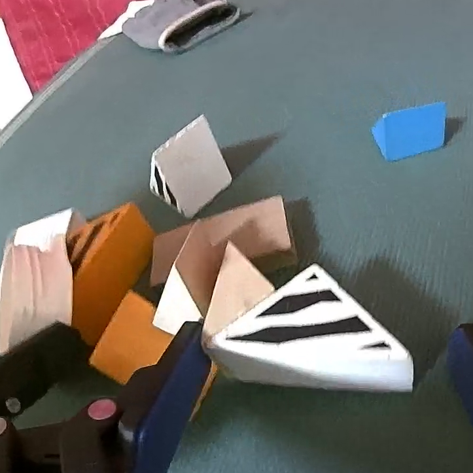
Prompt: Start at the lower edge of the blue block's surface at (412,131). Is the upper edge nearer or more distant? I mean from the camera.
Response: nearer

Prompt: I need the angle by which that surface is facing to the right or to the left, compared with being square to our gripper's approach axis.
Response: to the right by 11 degrees

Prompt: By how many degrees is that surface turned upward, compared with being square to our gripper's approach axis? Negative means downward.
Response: -31

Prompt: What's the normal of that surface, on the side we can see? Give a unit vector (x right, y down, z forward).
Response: x=0.00, y=0.74, z=-0.67

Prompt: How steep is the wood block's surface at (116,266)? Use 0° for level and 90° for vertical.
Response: 82 degrees

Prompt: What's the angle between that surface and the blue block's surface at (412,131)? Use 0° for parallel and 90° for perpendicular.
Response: 60 degrees

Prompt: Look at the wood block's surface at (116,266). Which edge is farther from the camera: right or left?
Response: the right edge

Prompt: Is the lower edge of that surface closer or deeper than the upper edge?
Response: deeper

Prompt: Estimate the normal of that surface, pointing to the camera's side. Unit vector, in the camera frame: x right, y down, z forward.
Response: x=0.76, y=0.09, z=-0.64

